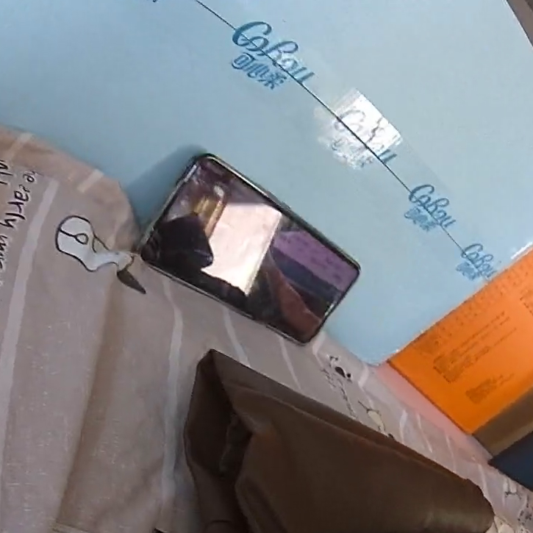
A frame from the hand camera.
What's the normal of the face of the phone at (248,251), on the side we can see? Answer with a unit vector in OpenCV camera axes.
x=0.48, y=0.28, z=-0.83
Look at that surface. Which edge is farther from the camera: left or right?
right
